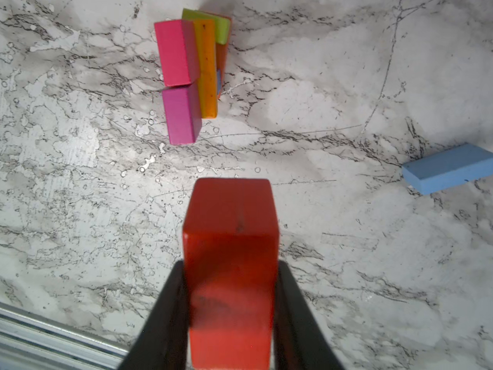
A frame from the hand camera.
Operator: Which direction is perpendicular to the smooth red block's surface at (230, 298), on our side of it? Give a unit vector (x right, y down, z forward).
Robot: [0.03, 0.47, -0.88]
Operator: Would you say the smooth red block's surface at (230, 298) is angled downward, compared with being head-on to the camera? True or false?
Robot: True
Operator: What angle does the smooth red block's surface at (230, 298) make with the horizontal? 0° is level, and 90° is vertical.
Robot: 2°
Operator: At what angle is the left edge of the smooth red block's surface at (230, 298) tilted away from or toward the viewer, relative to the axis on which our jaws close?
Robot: Away from the viewer by 2°
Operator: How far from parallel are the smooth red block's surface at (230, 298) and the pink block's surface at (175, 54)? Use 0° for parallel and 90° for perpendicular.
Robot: 3°
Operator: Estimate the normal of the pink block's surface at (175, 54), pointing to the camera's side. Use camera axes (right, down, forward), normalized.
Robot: [-0.01, 0.50, -0.87]
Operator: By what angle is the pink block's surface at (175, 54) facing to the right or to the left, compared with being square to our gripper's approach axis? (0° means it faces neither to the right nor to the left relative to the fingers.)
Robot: To the left by 4°
